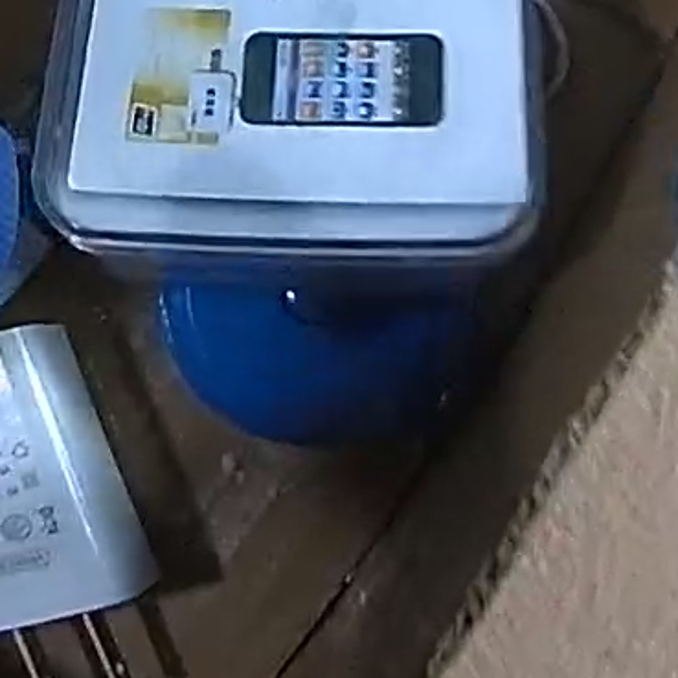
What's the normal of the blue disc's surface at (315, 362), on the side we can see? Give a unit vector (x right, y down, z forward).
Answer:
(-0.08, 0.06, -1.00)
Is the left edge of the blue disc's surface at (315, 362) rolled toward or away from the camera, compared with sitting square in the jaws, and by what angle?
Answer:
Away from the camera by 4°.
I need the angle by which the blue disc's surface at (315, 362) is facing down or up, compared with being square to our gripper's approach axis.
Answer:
Up by 37°.
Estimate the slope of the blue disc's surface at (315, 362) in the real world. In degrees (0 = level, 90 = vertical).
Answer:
4°.
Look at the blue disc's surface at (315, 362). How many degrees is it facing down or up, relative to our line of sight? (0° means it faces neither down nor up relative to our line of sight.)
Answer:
Down by 4°.
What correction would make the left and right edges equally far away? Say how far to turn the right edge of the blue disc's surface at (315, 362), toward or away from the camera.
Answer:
Turn it away from the camera by 6°.
